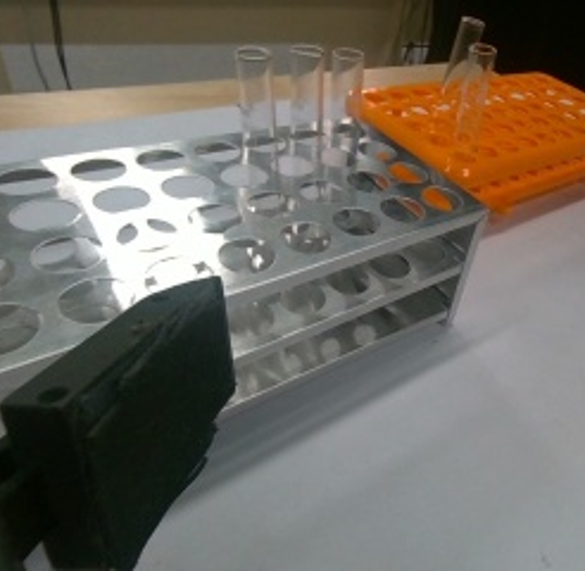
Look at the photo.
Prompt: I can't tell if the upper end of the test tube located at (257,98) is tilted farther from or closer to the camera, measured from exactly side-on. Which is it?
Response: closer

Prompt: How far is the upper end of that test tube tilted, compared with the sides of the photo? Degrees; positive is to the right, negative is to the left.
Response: -3

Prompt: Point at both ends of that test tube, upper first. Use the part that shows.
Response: (254,45) and (259,148)

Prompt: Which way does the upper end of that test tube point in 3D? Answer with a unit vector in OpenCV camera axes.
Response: x=0.00, y=-0.70, z=-0.72

